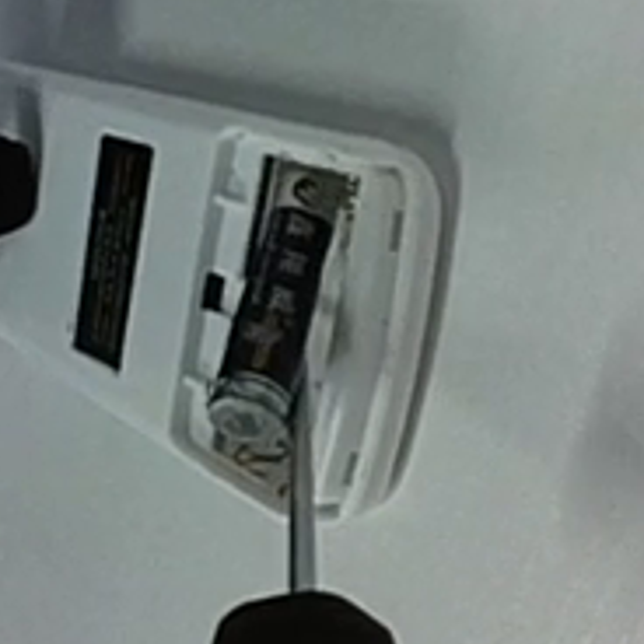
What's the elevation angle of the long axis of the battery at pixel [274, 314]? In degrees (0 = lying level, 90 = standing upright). 3°
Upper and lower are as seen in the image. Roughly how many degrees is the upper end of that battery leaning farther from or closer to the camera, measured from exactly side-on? closer by 9°
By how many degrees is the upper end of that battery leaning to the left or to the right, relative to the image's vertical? right by 13°
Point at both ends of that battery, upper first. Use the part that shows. [308, 166] and [241, 461]
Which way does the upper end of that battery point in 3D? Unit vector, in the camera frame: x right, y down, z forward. [0.22, -0.96, -0.15]
